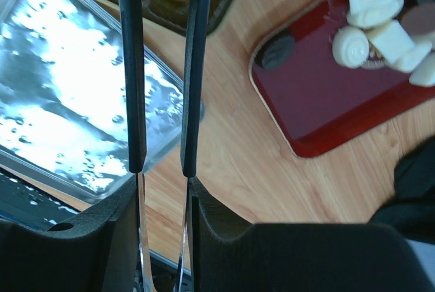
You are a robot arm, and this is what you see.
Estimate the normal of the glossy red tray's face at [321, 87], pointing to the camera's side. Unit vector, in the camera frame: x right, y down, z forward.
x=0.24, y=0.64, z=-0.73
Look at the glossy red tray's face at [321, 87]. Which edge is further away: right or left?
right
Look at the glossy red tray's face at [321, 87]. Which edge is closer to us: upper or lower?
upper
